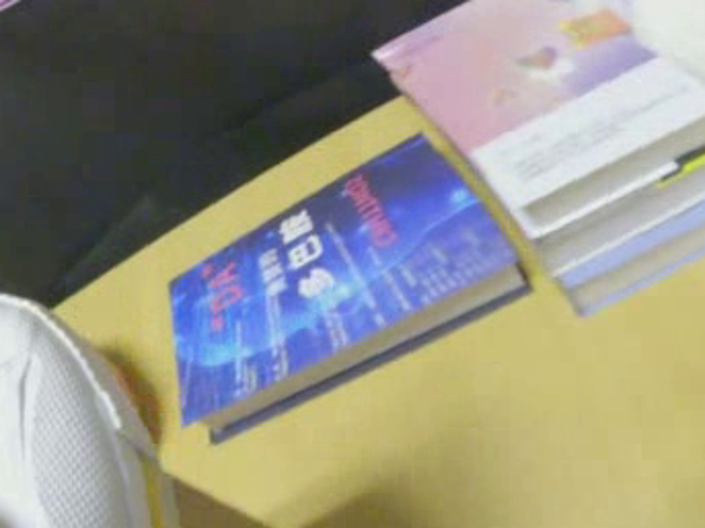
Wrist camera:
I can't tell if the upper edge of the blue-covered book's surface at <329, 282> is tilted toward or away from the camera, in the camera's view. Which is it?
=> Away from the camera.
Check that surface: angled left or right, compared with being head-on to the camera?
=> Left.
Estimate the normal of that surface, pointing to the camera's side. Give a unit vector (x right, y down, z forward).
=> [-0.48, -0.58, -0.66]
